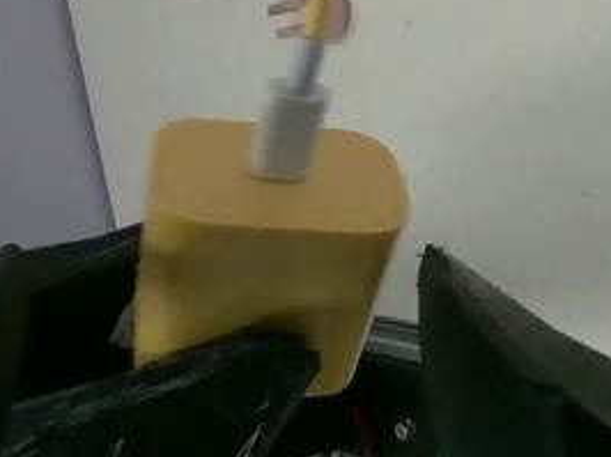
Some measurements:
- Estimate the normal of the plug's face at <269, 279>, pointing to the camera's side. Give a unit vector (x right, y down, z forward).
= (0.08, 0.67, -0.74)
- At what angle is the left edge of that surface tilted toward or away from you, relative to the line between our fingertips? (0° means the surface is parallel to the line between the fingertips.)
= Toward me by 3 degrees
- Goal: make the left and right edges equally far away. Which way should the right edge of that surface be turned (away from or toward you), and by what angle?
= Turn it toward me by 4 degrees
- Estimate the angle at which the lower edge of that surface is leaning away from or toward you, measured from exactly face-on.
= Away from me by 45 degrees
